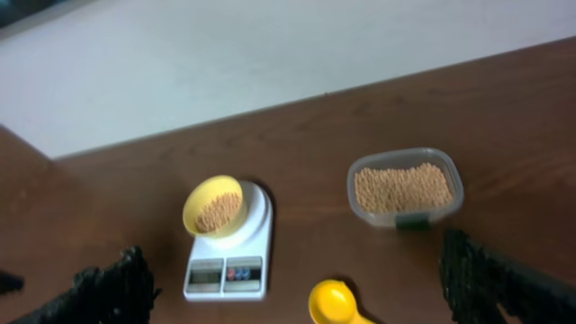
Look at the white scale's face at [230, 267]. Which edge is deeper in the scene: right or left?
Left
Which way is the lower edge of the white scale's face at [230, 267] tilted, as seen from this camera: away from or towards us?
Towards
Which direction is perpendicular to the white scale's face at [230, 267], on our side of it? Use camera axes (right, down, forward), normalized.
x=-0.31, y=-0.51, z=-0.80
